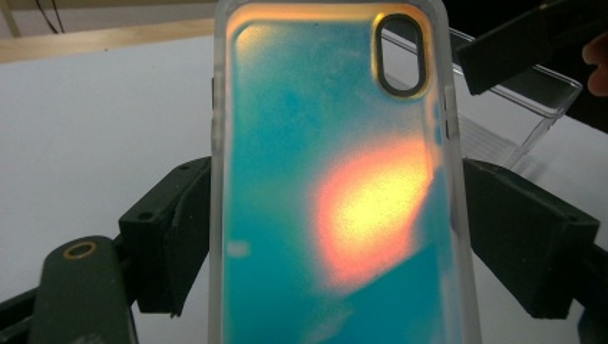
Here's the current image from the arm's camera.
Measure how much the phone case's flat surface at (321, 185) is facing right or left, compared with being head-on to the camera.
5 degrees right.
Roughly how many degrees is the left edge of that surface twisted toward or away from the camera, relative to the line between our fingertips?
1 degree toward.
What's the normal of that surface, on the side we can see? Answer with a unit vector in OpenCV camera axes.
[0.02, -0.12, -0.99]
